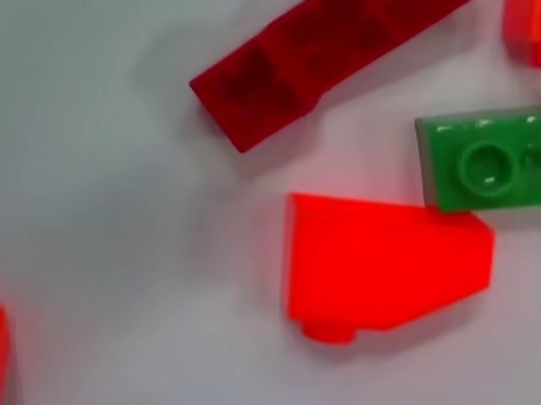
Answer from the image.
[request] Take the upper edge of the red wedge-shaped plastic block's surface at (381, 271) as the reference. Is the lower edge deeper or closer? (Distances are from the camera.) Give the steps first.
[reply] Normal (right, down, forward): (0.07, 0.19, -0.98)
Result: deeper
